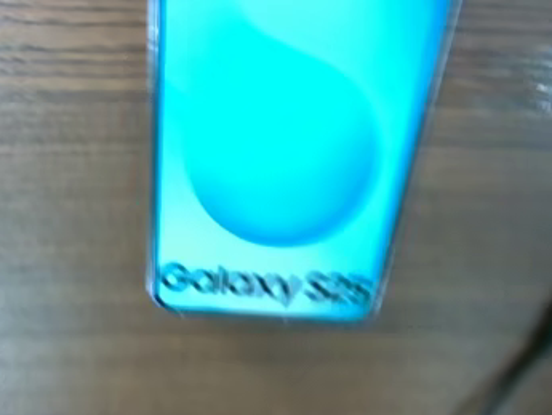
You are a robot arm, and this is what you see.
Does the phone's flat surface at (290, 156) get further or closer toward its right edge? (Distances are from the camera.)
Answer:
Further.
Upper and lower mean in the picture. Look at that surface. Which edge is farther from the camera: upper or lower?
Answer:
Lower.
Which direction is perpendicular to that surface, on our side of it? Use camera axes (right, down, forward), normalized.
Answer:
x=0.13, y=0.32, z=-0.94
